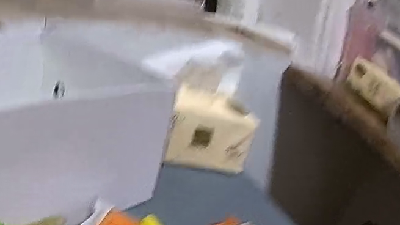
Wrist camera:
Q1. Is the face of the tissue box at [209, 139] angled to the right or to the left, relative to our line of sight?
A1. right

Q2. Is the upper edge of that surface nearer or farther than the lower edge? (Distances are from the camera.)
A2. nearer

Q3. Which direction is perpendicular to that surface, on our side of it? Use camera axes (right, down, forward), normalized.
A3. [0.34, 0.39, -0.86]

